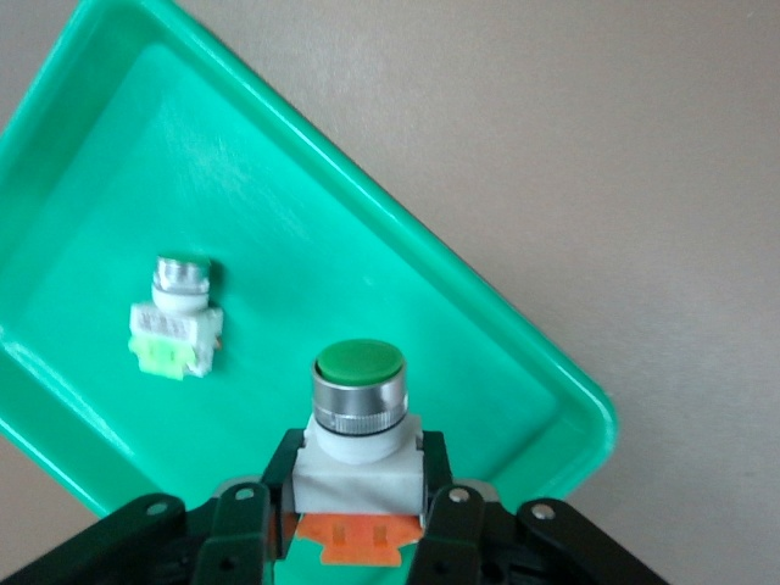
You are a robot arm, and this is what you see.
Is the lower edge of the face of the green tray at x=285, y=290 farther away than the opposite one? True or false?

true

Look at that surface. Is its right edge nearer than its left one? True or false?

true

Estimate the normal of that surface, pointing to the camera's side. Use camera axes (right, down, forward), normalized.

[-0.13, 0.18, -0.97]

